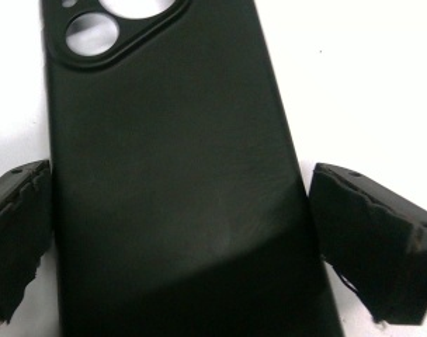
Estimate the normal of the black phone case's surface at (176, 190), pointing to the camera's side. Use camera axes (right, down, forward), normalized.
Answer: (0.18, -0.22, -0.96)
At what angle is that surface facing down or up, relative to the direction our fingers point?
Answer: 30 degrees up
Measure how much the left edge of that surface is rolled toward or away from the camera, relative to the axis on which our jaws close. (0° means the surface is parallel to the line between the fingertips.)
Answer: 1 degree away
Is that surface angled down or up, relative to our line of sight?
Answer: up
